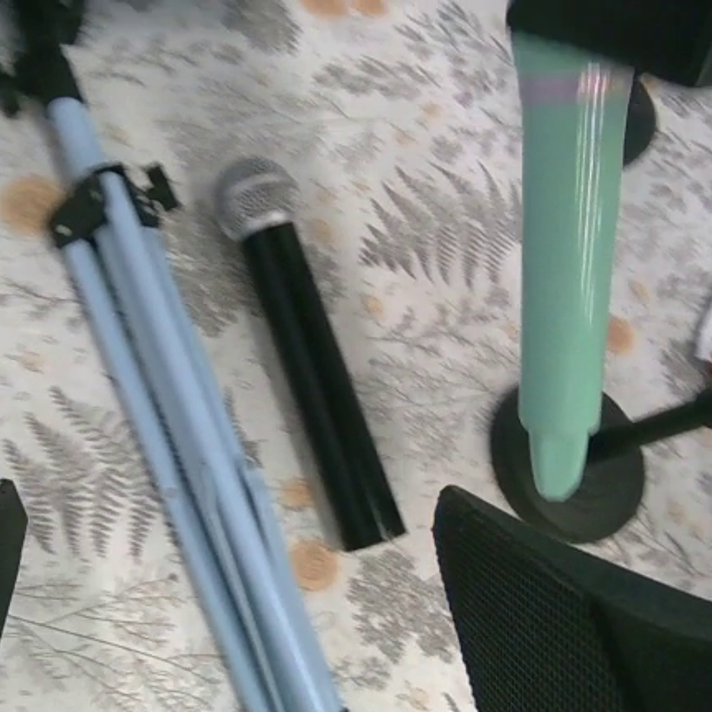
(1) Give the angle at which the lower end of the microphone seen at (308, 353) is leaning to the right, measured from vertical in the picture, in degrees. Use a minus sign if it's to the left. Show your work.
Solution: Ends: lower (375, 544); upper (238, 160)
Result: 20
